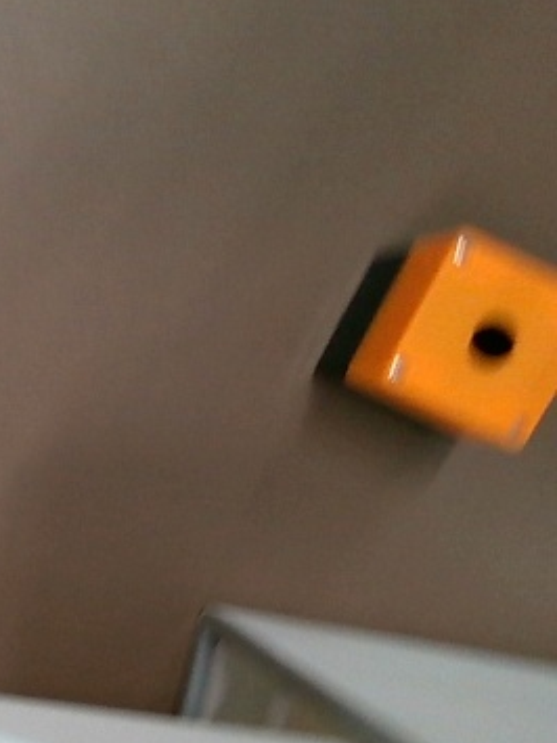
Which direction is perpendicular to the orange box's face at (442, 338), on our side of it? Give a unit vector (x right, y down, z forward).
(0.41, 0.01, -0.91)
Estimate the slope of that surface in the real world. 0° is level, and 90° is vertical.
2°
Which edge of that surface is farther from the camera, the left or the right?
Right
